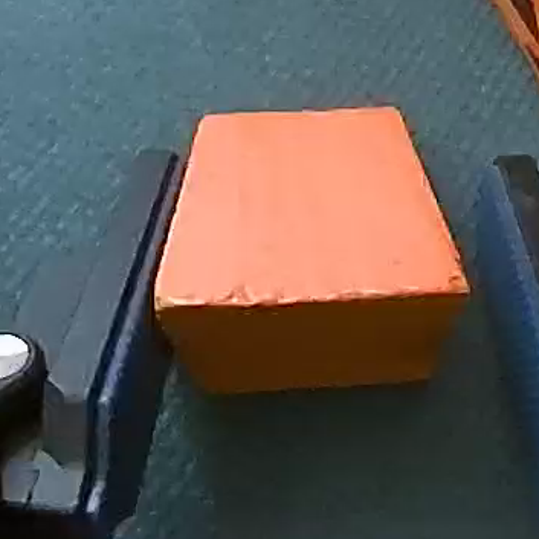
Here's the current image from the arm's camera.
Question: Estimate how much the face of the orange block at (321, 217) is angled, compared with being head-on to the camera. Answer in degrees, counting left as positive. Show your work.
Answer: Normal (right, down, forward): (-0.06, -0.80, -0.60)
Result: 3

